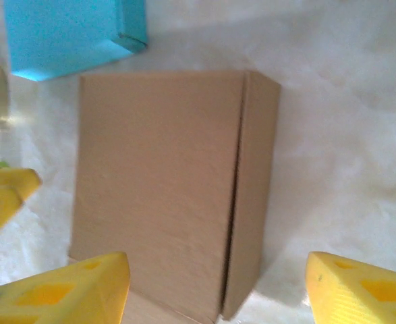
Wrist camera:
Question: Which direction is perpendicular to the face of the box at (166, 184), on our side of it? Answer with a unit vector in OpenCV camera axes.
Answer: x=-0.54, y=0.04, z=-0.84

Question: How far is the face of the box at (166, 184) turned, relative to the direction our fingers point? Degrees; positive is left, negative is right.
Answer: 31

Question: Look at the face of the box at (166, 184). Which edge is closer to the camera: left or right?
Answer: Right

